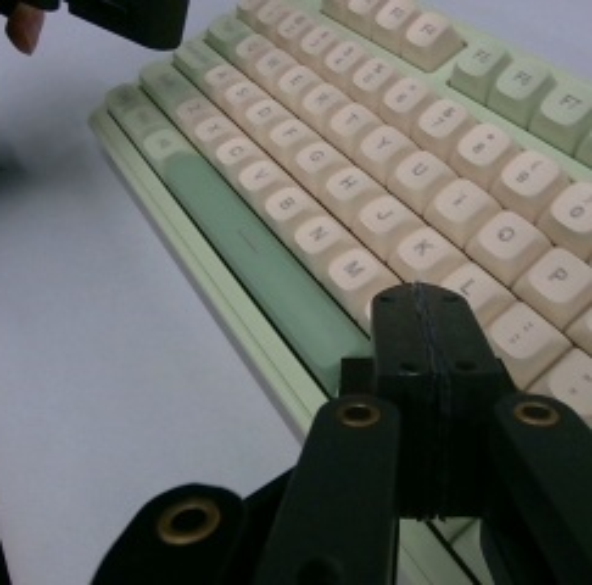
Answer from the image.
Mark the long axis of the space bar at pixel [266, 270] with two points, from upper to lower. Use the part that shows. [172, 156] and [354, 376]
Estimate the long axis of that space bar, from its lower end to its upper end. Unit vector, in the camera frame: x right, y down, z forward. x=-0.51, y=-0.60, z=0.61
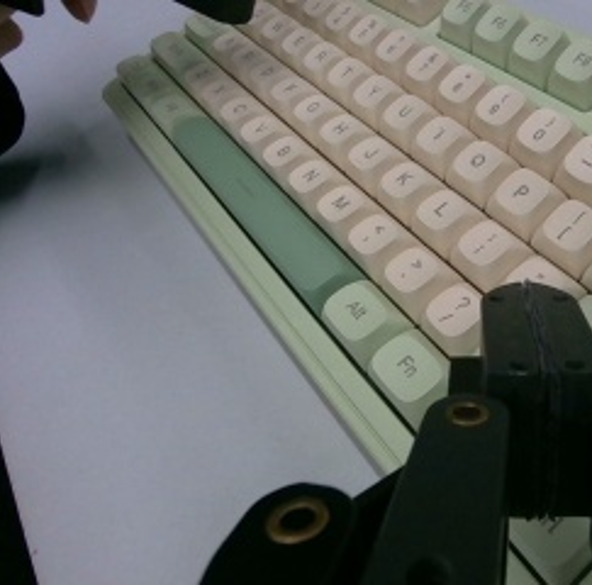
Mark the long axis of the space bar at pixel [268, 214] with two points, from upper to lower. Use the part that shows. [179, 123] and [346, 293]
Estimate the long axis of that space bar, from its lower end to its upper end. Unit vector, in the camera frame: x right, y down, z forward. x=-0.47, y=-0.55, z=0.69
